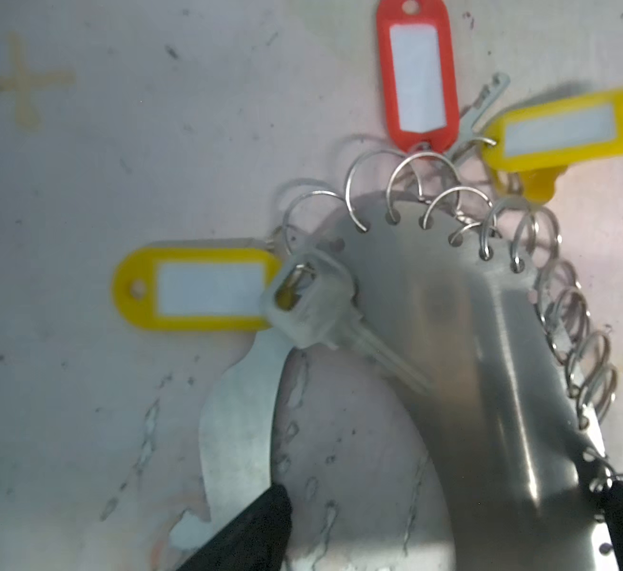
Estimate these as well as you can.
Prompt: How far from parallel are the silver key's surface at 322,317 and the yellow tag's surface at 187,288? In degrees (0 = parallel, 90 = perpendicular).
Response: 6°

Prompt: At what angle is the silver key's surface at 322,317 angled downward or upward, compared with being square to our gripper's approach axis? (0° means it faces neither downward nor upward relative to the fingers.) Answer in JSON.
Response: {"direction": "up", "degrees": 20}

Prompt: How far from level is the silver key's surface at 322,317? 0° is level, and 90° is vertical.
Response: 6°

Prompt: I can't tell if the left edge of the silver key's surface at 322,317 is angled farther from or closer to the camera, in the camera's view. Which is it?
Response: Farther

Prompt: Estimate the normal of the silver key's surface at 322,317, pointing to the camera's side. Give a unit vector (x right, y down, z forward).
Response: [-0.20, 0.04, -0.98]

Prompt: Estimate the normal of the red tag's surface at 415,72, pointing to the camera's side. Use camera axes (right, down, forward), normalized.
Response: [-0.26, -0.03, -0.96]

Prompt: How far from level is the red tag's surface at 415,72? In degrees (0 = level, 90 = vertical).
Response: 0°

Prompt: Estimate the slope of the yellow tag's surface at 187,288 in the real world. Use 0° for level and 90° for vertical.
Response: 0°

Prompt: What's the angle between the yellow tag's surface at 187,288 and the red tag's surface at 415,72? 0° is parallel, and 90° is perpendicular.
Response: 0°

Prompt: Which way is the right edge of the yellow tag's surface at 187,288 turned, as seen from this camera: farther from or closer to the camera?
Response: Closer

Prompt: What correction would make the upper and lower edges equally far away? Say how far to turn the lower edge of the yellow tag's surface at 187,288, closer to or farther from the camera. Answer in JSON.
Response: {"turn": "farther", "degrees": 1}

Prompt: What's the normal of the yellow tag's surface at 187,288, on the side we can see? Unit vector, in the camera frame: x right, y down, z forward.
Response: [-0.26, -0.04, -0.96]

